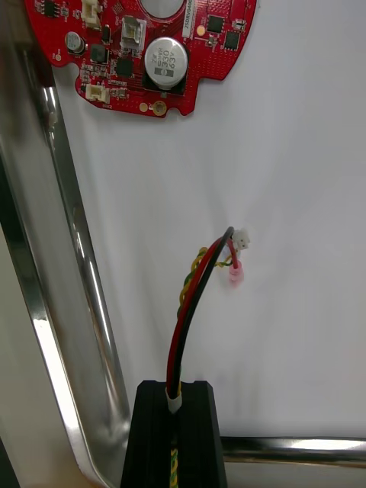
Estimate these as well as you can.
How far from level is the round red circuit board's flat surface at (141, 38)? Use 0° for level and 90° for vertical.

10 degrees

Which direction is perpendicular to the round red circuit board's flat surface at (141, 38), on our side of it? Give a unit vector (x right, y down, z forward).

[0.03, 0.34, -0.94]

